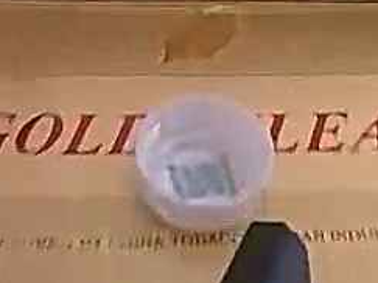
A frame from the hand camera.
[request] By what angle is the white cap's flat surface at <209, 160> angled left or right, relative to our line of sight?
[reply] Right by 6°.
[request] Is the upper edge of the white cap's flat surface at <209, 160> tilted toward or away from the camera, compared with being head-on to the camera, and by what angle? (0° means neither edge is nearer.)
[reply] Away from the camera by 30°.
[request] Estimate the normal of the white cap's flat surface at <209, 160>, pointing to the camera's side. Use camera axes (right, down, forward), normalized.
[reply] [0.07, -0.52, -0.85]
